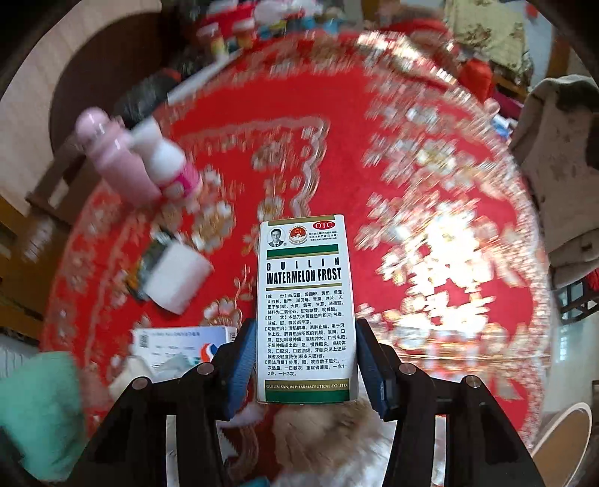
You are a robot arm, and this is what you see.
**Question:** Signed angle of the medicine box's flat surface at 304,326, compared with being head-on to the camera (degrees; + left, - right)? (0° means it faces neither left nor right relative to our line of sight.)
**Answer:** 7

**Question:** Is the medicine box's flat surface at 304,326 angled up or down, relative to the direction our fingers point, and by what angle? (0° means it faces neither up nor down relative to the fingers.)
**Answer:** 34° up

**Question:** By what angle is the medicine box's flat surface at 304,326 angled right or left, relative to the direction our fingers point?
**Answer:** 10° left

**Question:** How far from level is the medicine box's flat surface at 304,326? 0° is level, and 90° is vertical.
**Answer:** 5°

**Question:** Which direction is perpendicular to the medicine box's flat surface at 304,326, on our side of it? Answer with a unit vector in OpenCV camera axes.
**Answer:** x=-0.15, y=-0.42, z=-0.90

